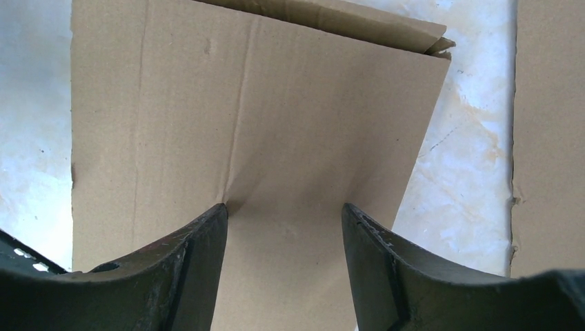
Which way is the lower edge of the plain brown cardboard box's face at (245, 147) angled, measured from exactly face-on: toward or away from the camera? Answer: away
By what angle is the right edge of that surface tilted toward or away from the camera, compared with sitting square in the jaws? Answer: toward by 1°
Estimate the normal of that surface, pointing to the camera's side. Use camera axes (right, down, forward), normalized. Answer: x=-0.02, y=0.32, z=-0.95
